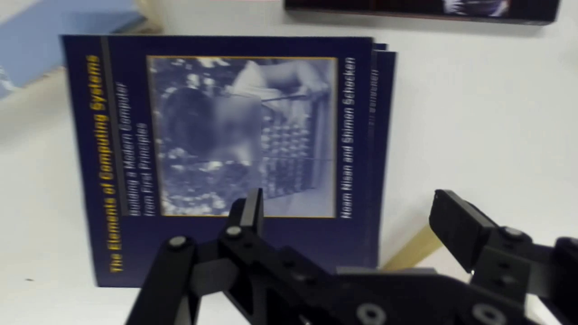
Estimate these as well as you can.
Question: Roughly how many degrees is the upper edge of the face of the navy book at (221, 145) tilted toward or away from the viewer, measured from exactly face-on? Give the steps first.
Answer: Normal (right, down, forward): (0.01, 0.20, -0.98)
Result: 8° toward

